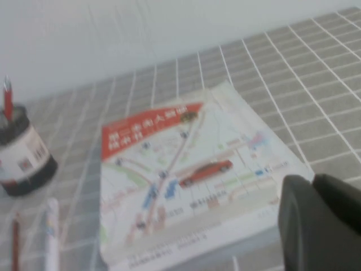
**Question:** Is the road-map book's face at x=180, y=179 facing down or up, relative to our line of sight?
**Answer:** up

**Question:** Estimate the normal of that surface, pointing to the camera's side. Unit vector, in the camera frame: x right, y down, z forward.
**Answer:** x=-0.30, y=-0.79, z=-0.53

